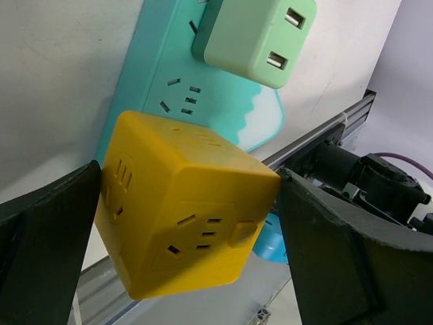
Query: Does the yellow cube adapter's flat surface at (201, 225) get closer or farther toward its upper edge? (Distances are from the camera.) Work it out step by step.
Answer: Normal (right, down, forward): (0.54, 0.43, -0.72)
Result: closer
